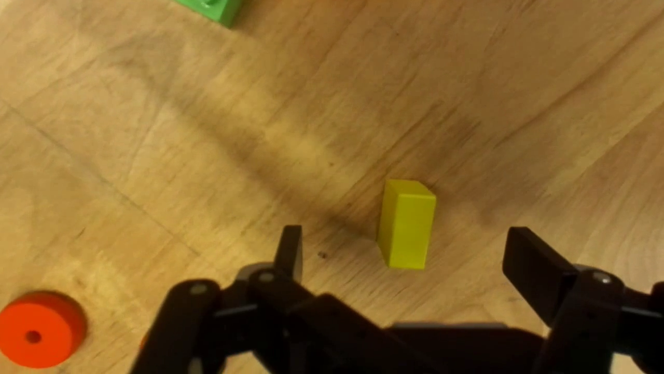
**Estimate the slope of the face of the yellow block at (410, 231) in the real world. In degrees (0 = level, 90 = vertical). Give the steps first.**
Normal (right, down, forward): (0.00, 0.23, -0.97)
Up: (0.04, 0.26, -0.96)
Result: 3°

